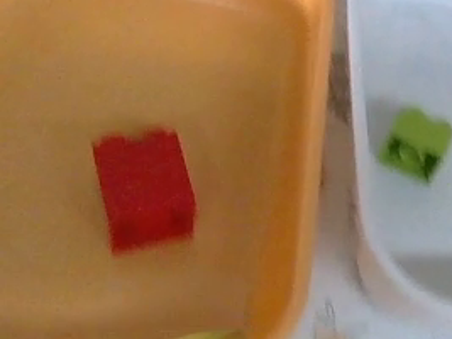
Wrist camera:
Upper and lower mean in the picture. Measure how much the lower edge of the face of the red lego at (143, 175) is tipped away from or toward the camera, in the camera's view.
28 deg toward
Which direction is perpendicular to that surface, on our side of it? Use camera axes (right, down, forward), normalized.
(0.03, -0.47, -0.88)
